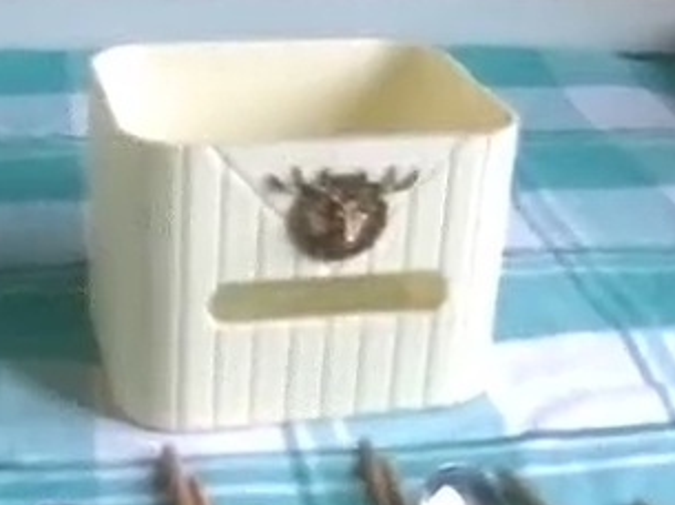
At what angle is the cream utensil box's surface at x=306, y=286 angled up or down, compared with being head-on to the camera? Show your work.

Normal (right, down, forward): x=0.28, y=0.44, z=-0.86
Result: 28 degrees down.

